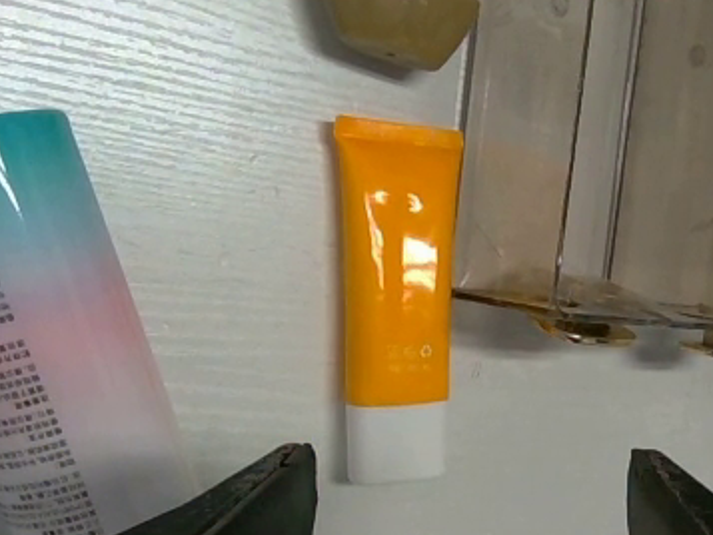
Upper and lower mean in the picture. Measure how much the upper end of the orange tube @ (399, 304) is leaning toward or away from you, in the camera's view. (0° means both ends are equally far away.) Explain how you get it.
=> Ends: upper (403, 120); lower (395, 482)
Axis, lower to upper (right, down, forward): [0.03, -1.00, 0.06]
Result: away from me by 1 degree
